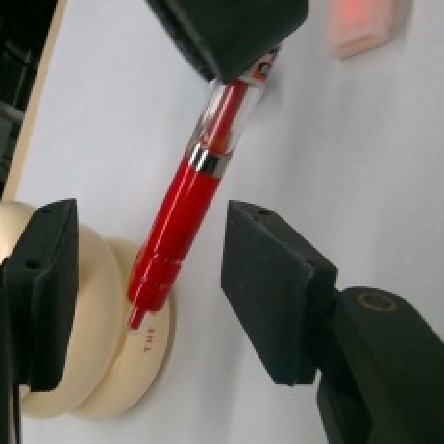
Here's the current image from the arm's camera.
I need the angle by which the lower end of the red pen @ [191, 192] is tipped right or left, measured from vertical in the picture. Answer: 24° left
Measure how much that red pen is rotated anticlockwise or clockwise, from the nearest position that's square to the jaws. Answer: 22° clockwise
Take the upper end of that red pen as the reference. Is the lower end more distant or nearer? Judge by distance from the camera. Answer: more distant
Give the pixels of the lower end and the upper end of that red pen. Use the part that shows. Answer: [129, 328] and [259, 41]
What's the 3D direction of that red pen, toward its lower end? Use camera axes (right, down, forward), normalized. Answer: (-0.42, 0.89, 0.16)
